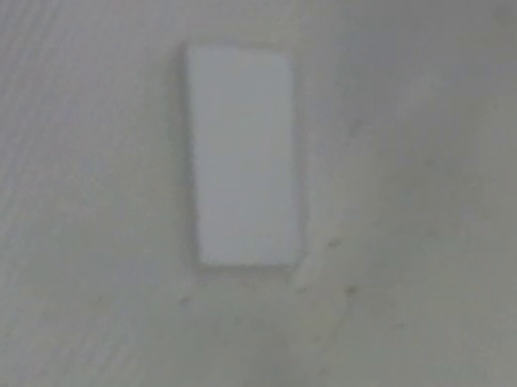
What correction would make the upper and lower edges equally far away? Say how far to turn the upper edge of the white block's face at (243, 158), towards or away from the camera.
Turn it towards the camera by 5 degrees.
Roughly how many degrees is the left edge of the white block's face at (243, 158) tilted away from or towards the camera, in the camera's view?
Towards the camera by 2 degrees.
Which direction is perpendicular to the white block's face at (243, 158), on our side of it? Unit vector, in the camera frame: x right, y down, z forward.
x=0.06, y=-0.06, z=-1.00
